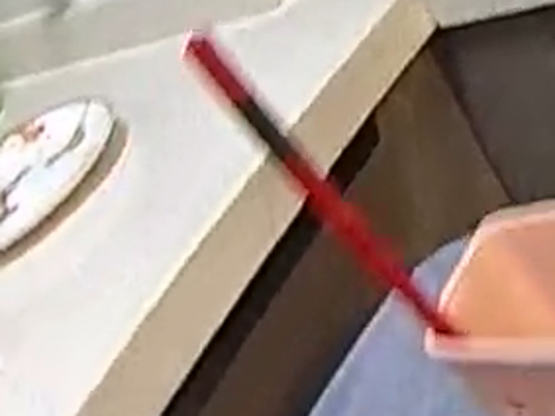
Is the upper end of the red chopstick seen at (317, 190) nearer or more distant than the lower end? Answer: nearer
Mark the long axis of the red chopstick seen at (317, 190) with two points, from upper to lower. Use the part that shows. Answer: (191, 35) and (451, 338)
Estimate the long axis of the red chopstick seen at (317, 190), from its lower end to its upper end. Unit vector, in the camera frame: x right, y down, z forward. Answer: (-0.66, -0.72, -0.22)
